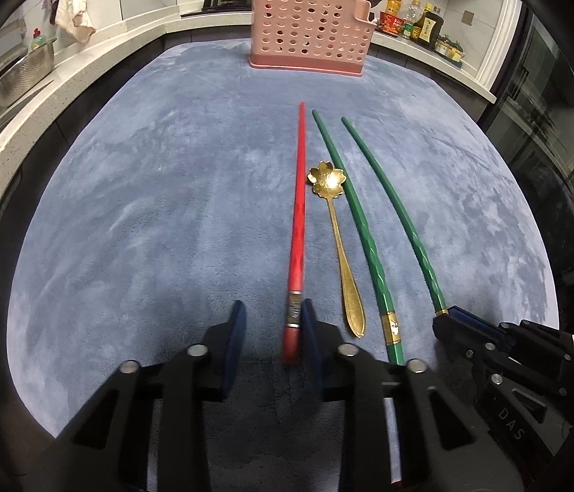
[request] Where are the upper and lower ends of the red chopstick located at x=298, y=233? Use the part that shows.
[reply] x=301, y=102 and x=289, y=364
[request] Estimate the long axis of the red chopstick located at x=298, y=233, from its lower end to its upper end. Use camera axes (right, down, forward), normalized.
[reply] x=0.07, y=-0.89, z=0.45
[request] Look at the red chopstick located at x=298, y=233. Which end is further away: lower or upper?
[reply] Upper
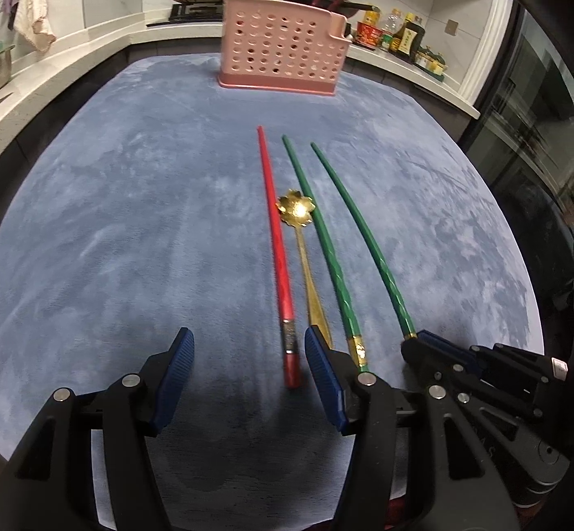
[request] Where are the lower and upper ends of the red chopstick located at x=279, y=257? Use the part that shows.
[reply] x=293, y=389 and x=259, y=126
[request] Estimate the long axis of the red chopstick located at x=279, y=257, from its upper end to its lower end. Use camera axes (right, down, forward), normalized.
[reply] x=0.12, y=0.88, z=-0.45
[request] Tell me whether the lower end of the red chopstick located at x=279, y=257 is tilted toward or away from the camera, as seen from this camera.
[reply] Toward
